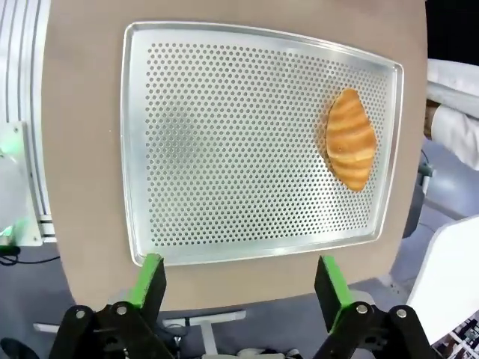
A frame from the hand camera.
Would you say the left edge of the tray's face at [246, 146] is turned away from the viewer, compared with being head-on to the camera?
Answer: no
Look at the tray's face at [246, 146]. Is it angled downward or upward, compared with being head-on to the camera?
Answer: down
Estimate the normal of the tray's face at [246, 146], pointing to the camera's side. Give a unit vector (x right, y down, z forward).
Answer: x=0.24, y=0.27, z=-0.93
